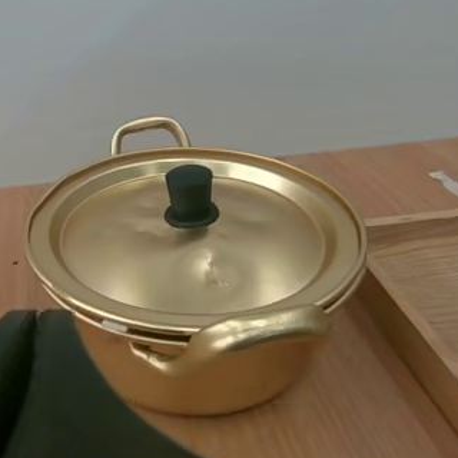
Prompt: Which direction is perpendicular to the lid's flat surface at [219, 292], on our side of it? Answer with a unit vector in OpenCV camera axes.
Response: x=0.04, y=-0.84, z=-0.54

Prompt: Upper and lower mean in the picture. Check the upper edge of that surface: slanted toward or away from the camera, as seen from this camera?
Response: away

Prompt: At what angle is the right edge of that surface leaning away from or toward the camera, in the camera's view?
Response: 4 degrees away

